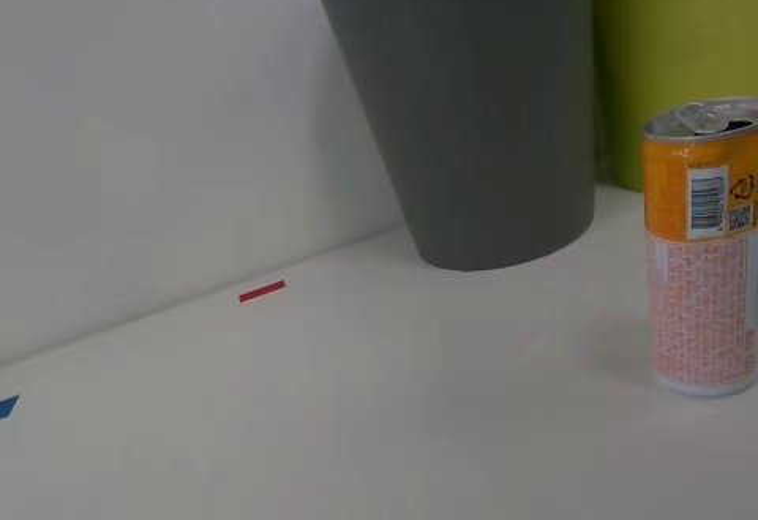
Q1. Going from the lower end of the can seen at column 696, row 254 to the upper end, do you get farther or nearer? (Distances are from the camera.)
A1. nearer

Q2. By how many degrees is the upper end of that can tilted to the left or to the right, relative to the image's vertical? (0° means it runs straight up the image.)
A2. to the left by 3°

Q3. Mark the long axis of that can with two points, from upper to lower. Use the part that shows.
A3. column 688, row 103 and column 703, row 395

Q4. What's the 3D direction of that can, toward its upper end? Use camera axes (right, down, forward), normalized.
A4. (-0.30, -0.89, -0.33)

